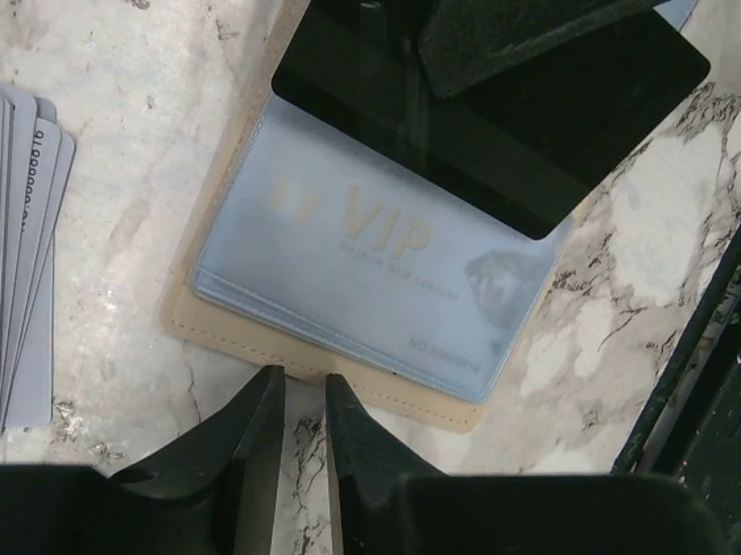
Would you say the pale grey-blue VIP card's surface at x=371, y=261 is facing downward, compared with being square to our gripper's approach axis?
No
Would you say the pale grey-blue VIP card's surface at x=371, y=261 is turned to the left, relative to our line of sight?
No
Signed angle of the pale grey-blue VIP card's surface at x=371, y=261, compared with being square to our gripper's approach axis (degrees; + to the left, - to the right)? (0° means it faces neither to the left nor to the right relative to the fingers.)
-14
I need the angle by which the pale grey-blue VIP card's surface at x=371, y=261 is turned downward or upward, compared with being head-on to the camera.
10 degrees down
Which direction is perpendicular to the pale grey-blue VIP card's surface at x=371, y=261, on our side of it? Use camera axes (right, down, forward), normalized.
[0.28, 0.19, -0.94]
